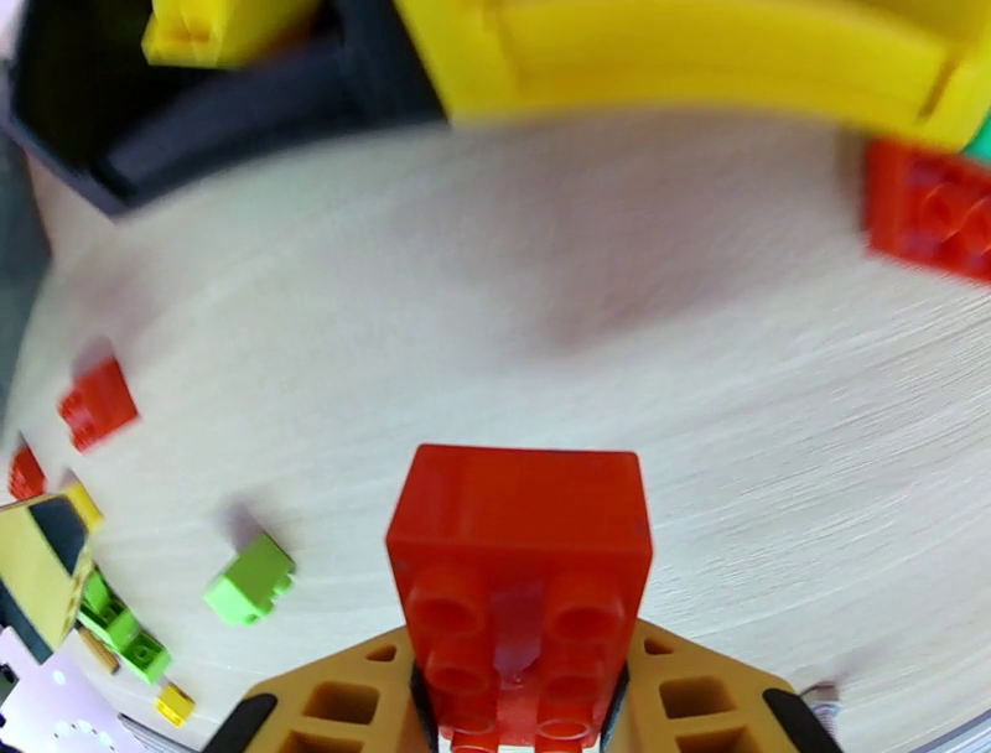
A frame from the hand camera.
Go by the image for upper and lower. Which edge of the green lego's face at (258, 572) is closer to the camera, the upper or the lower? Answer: Lower
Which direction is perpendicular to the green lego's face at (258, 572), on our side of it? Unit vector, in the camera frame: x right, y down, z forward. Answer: x=0.67, y=-0.61, z=-0.42
